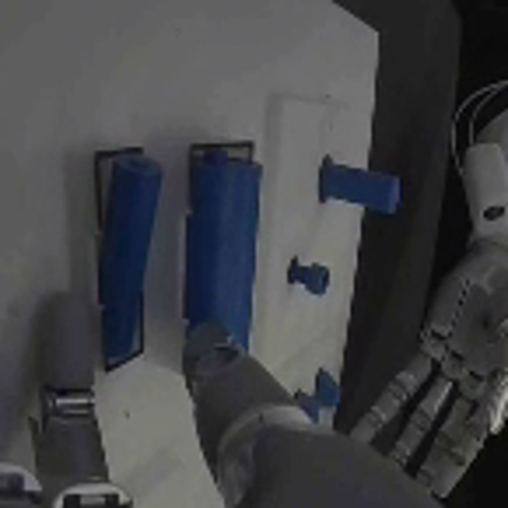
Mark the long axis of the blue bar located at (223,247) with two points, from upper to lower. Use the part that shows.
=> (225,148) and (220,343)
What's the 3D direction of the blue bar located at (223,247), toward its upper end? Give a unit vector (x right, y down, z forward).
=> x=0.05, y=-0.97, z=-0.24
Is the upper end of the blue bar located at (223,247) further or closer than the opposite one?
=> closer
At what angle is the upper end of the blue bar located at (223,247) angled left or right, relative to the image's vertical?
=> 1 degree right
